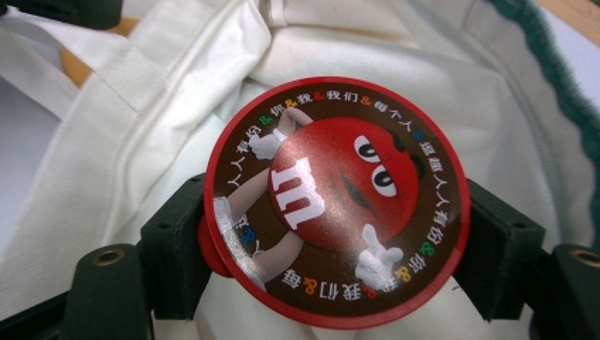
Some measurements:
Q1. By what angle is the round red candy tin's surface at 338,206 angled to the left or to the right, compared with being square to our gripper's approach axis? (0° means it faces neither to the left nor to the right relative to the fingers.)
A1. 2° right

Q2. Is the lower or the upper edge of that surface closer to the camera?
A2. lower

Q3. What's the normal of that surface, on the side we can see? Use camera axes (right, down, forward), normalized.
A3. x=0.04, y=-0.35, z=-0.94

